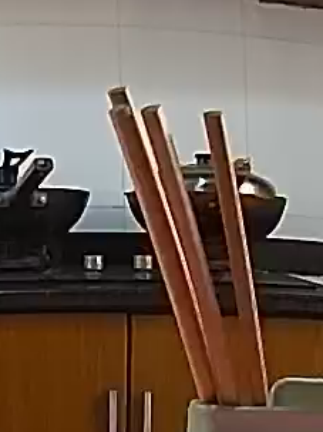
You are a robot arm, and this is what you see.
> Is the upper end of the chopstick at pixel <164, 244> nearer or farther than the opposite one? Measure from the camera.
Nearer.
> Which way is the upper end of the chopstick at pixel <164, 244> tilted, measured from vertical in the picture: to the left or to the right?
Left.
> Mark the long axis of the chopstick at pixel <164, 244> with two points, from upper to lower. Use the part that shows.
<114, 87> and <209, 404>
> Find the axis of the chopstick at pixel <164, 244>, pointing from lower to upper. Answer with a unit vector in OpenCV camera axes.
[-0.25, -0.90, -0.35]
